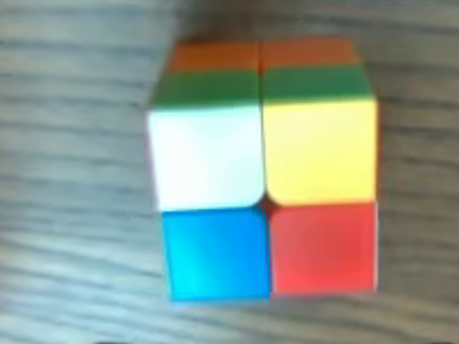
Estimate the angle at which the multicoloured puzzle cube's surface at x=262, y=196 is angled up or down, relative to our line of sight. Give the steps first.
Normal (right, down, forward): [-0.03, 0.41, -0.91]
Result: down by 26 degrees
